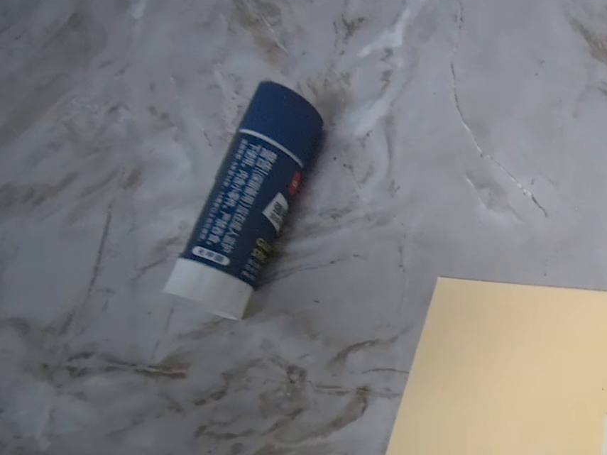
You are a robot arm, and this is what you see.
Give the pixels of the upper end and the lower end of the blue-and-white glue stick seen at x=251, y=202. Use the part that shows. x=298, y=94 and x=203, y=309
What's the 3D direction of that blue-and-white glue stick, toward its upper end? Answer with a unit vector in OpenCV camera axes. [0.39, -0.88, 0.28]
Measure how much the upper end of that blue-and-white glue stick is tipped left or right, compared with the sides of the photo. right by 24°
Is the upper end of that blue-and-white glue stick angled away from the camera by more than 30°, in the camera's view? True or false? false
